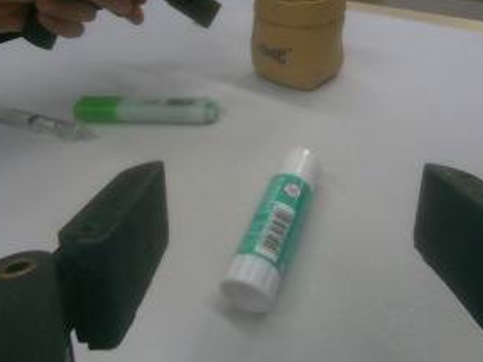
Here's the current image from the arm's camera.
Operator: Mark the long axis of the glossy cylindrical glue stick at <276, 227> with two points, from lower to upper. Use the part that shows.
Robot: <243, 309> and <307, 149>
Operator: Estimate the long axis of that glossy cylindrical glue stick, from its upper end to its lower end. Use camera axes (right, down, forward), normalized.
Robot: (-0.37, 0.68, -0.64)
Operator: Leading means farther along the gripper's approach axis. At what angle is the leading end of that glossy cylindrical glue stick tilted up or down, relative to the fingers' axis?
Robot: 25 degrees up
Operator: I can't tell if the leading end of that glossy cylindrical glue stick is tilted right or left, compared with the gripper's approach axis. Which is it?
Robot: right
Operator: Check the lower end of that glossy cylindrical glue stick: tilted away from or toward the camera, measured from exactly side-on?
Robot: toward the camera
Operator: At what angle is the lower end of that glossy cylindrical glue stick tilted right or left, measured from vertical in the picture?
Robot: 22 degrees left
